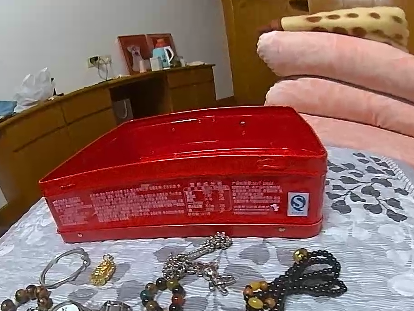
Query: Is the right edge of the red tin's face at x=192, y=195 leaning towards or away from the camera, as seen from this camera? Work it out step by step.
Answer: Normal (right, down, forward): (-0.15, 0.31, -0.94)
Result: towards
